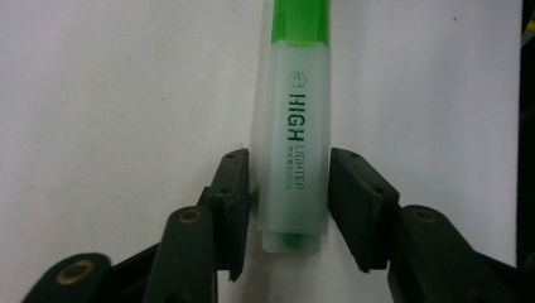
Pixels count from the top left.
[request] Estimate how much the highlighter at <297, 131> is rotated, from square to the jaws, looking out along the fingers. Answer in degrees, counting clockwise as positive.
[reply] 5
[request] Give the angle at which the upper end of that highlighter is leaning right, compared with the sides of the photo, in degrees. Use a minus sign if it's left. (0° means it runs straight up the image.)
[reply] 3
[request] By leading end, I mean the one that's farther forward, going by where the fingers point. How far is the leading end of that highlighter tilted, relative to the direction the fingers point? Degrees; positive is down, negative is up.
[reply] -60
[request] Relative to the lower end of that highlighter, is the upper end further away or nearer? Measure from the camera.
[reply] Further away
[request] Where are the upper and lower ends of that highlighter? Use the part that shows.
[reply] <303, 0> and <290, 253>
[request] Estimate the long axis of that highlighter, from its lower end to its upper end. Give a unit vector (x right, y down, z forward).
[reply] [0.07, -0.98, 0.21]
